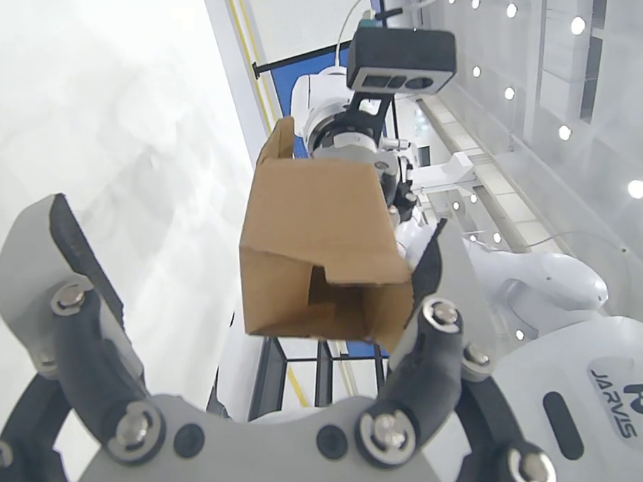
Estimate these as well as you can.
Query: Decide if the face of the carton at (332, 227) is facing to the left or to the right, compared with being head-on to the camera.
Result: Right
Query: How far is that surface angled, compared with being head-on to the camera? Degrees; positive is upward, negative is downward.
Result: 46
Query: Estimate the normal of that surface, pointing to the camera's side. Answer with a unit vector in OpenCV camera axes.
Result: [0.11, -0.69, -0.71]
